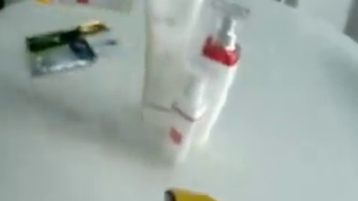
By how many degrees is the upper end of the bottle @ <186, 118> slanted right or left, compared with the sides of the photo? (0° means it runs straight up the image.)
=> Right by 18 deg
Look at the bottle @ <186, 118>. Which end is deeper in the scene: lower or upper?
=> Lower
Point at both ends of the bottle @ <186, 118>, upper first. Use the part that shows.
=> <198, 74> and <170, 161>
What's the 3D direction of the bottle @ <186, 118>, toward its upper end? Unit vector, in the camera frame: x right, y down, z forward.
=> (0.21, -0.81, -0.55)
